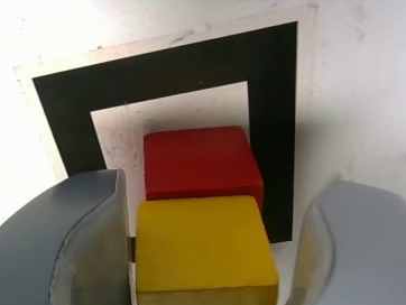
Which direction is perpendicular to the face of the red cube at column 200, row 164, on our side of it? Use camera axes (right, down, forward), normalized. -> x=0.00, y=-0.83, z=-0.56
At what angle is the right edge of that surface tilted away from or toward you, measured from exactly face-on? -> 0 degrees.
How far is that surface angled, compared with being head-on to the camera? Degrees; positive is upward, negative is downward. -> 55
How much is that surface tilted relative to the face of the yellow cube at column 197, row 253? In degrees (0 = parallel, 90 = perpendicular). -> 1 degree.
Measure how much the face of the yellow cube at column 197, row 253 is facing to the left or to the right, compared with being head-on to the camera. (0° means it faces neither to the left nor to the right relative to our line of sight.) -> To the right by 1 degree.
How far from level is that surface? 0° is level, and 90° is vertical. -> 88 degrees.
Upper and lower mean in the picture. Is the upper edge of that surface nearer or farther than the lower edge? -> Farther.
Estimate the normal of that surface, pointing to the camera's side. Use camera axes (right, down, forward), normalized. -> x=0.01, y=-0.82, z=-0.57
